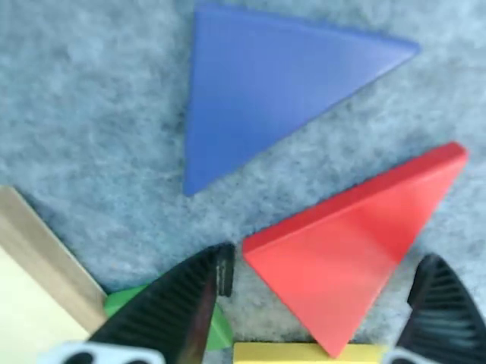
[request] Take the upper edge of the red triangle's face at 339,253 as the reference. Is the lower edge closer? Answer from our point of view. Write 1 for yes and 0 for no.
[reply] 0
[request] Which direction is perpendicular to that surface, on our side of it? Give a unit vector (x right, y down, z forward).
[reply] [-0.01, 0.58, -0.81]
